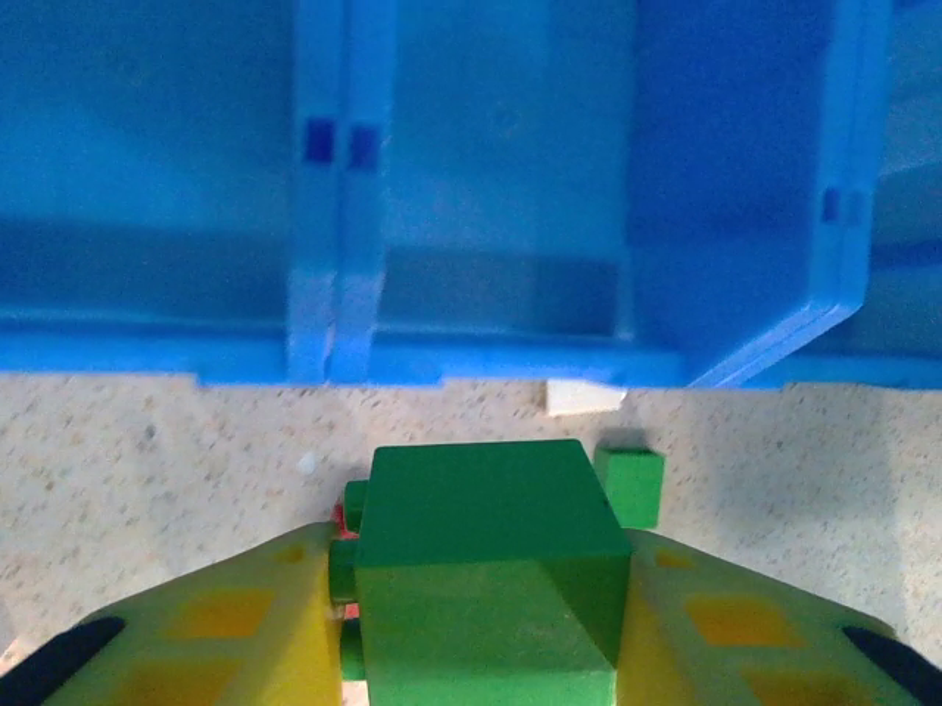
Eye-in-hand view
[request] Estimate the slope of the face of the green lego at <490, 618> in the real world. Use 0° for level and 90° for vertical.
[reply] 18 deg.
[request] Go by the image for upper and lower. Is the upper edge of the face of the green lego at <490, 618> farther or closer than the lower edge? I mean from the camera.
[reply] Closer.
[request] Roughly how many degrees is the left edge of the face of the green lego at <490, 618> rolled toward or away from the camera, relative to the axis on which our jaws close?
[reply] Toward the camera by 3 deg.
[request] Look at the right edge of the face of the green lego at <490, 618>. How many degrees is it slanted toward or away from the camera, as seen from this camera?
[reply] Away from the camera by 5 deg.
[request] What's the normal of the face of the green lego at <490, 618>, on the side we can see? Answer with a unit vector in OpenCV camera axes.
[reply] (0.03, 0.33, -0.94)
